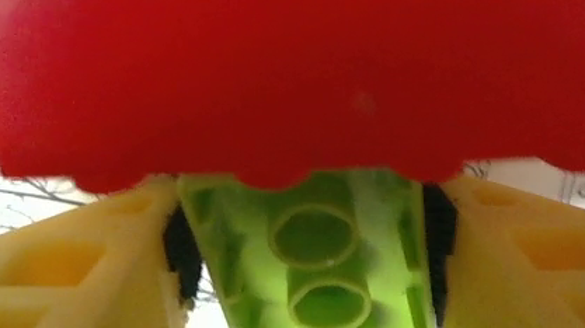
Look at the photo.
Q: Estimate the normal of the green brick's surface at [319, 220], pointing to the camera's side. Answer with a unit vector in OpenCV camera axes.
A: [0.00, 0.69, -0.73]
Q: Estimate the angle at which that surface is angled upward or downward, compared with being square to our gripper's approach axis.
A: 1° downward
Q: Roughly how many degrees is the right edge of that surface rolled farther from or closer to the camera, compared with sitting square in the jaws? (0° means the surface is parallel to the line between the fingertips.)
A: 0°
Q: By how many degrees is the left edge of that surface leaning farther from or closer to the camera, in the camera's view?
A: 3° closer to the camera
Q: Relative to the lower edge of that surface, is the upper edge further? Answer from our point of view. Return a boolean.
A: false
